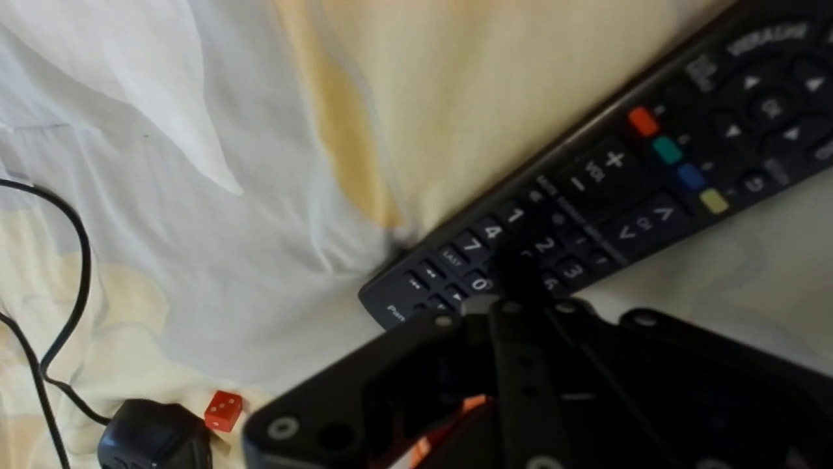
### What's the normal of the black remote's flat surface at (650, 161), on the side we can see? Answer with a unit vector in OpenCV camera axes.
(-0.28, 0.55, -0.79)

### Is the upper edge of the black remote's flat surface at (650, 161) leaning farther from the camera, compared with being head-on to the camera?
No

